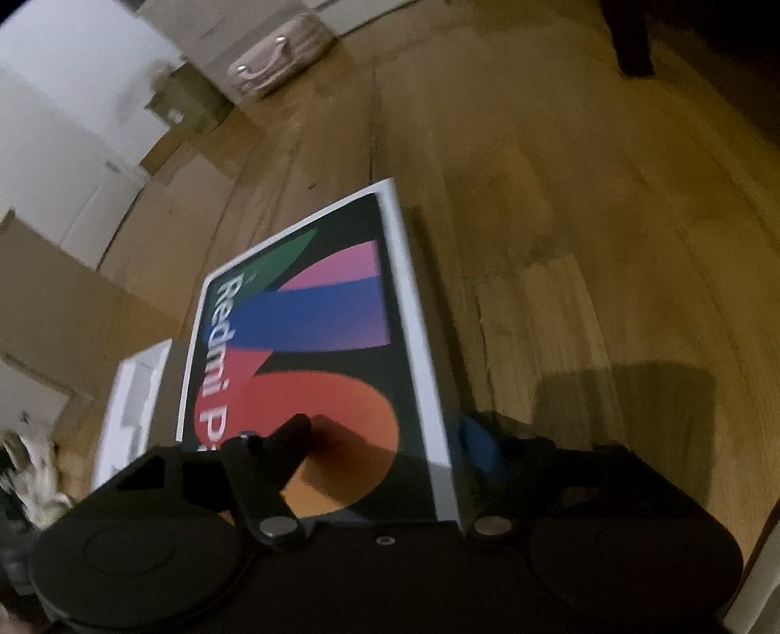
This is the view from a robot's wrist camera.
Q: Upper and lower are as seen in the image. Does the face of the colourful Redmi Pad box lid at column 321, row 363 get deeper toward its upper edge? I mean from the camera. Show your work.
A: Normal (right, down, forward): x=-0.43, y=-0.48, z=-0.76
Result: yes
